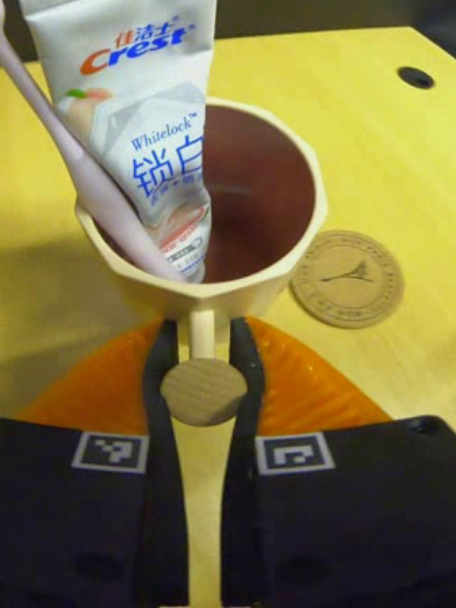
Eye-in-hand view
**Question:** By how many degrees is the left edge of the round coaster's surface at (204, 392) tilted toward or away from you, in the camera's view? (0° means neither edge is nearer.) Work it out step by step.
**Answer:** Normal (right, down, forward): x=0.08, y=-0.48, z=-0.87
Result: toward by 3°

